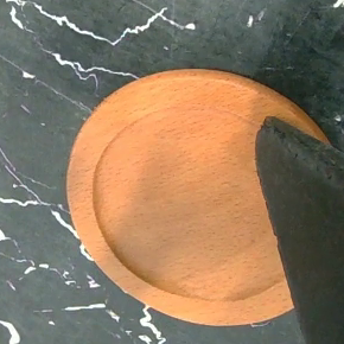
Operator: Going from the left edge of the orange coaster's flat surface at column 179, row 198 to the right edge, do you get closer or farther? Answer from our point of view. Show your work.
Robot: Normal (right, down, forward): [-0.18, 0.46, -0.87]
Result: closer
